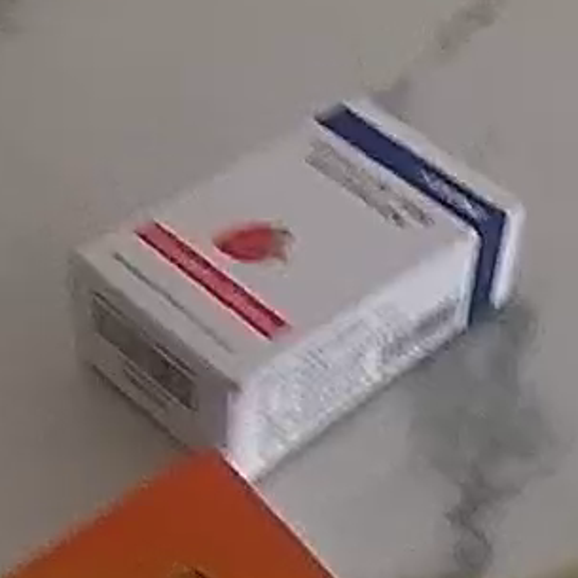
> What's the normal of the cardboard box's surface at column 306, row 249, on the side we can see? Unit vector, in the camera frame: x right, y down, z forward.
(0.02, -0.76, -0.65)
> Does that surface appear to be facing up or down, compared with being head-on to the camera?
up
